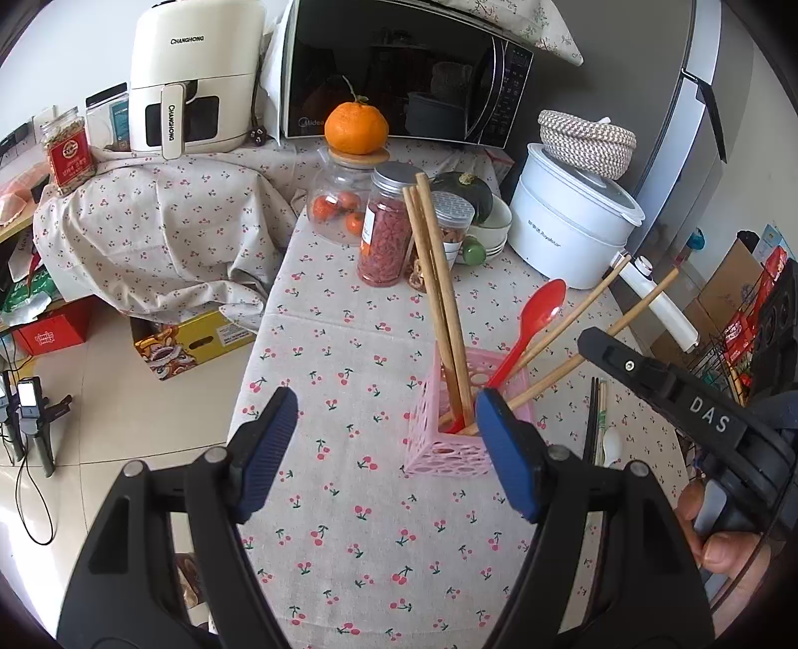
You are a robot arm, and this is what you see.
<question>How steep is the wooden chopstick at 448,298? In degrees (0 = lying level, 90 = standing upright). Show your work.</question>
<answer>Ends: lower 470,425; upper 419,173
Axis, upper to lower (right, down, forward): (0.22, 0.95, 0.23)
Up: (0.20, -0.62, -0.76)
Result: 46 deg</answer>
